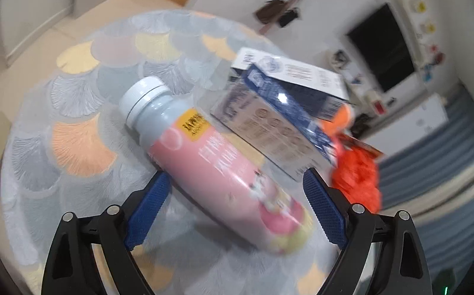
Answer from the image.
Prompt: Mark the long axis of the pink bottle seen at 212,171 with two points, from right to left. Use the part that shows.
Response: 302,245 and 132,85

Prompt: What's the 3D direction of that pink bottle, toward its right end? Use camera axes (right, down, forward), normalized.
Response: [0.71, 0.69, 0.11]

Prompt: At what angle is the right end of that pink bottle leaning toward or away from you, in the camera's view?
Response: away by 10 degrees

